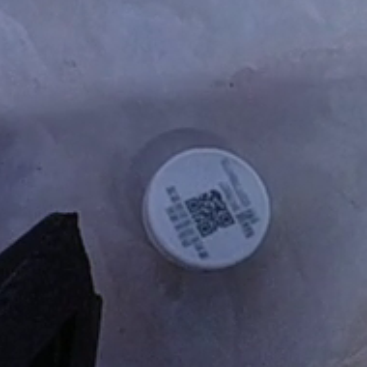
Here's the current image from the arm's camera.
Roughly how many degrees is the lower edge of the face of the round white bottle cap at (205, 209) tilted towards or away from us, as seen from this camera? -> 6 degrees towards us
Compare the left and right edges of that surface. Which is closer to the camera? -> the left edge
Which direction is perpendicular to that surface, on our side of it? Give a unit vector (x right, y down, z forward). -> (0.12, -0.14, -0.98)
